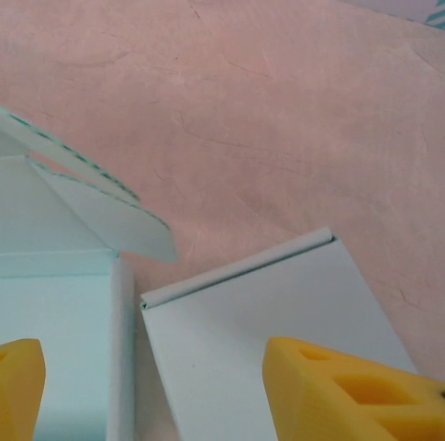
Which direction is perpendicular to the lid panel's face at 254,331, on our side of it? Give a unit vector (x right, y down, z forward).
x=0.02, y=-0.36, z=-0.93
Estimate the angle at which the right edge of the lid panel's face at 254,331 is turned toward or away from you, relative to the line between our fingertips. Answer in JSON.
{"direction": "toward", "degrees": 9}
